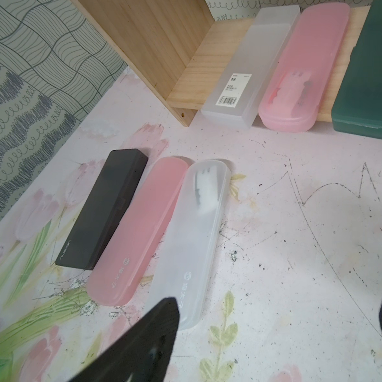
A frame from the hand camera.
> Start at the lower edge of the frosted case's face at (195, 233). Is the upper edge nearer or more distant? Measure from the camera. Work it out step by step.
Normal (right, down, forward): (-0.56, -0.42, -0.72)
Result: more distant
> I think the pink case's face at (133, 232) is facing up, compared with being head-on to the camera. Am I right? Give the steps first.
Normal (right, down, forward): (-0.53, -0.45, -0.72)
Result: yes
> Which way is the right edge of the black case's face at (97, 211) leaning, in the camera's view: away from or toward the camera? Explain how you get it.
Normal (right, down, forward): (-0.54, -0.43, -0.72)
Result: toward the camera
